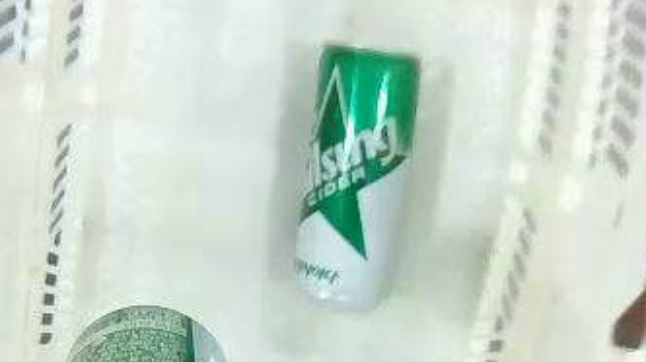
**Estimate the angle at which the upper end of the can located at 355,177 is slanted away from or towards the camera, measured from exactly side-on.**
Towards the camera by 2°.

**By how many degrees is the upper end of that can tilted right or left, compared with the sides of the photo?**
Right by 9°.

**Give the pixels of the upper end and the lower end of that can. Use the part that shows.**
373,49 and 334,304

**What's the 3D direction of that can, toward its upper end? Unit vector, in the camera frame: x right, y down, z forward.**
[0.16, -0.99, -0.05]

